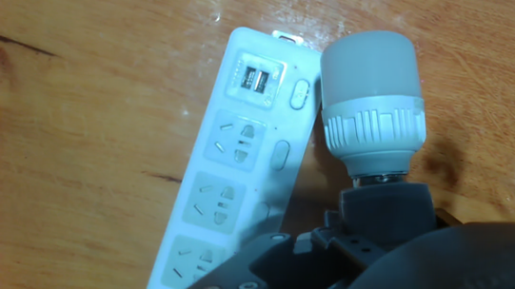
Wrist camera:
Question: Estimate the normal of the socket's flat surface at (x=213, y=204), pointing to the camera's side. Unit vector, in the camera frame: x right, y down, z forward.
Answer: (-0.09, 0.05, -0.99)

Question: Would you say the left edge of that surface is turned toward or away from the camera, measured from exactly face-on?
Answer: away

